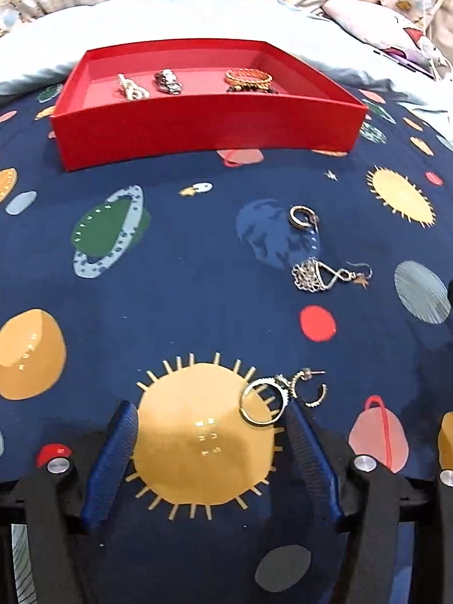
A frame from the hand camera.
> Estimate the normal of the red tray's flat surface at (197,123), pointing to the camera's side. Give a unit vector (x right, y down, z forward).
(0.25, 0.86, -0.44)
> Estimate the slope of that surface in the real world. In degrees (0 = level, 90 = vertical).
89°.
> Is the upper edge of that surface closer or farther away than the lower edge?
Closer.
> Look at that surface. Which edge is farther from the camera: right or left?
The right edge.
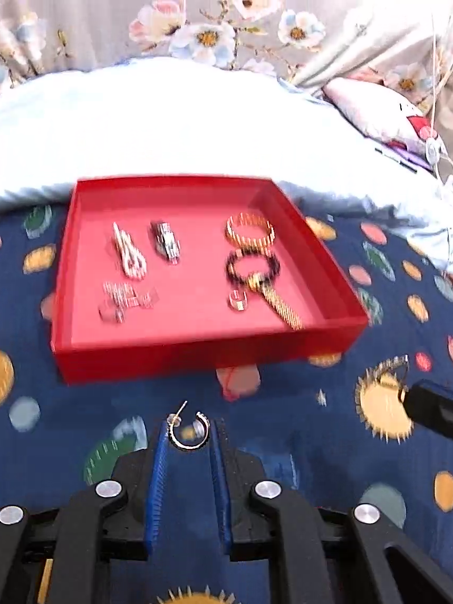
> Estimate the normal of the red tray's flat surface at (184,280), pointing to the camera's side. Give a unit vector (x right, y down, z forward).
(0.19, -0.67, -0.72)
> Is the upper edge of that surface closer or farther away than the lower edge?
Farther away.
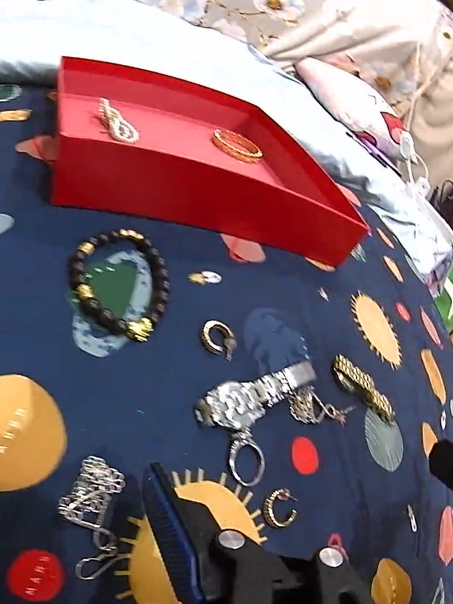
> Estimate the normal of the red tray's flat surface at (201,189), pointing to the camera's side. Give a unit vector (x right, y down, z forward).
(0.23, 0.80, -0.56)
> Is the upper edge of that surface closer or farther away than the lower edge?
Closer.
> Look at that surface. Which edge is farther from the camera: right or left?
The right edge.
